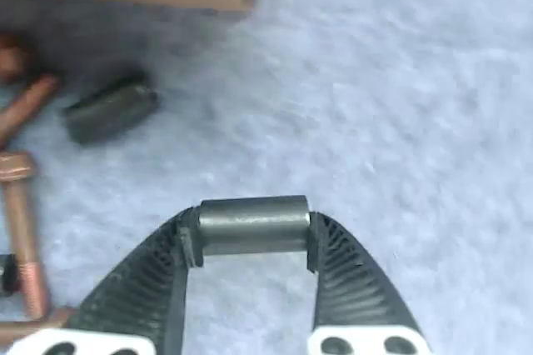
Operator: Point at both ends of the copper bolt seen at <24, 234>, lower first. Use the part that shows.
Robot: <37, 318> and <12, 151>
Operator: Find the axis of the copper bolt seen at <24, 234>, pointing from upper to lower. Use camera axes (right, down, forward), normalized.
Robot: [0.00, 0.97, 0.26]
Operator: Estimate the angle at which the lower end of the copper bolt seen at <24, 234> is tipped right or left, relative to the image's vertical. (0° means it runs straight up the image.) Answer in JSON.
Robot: {"direction": "right", "degrees": 8}
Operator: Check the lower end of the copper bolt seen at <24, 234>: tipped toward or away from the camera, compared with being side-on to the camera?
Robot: away
